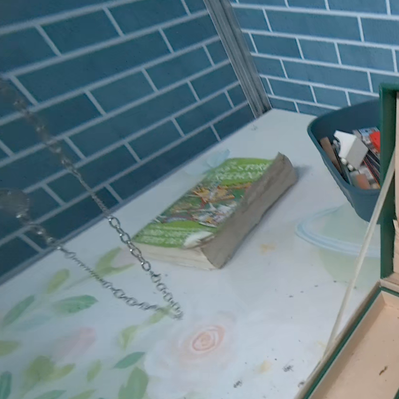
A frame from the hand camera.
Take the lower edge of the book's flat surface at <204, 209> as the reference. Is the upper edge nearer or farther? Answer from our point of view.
farther

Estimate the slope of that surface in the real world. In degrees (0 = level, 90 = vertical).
4°

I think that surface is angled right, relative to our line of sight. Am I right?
no

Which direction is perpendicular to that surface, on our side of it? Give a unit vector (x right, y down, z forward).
x=-0.47, y=-0.78, z=-0.42

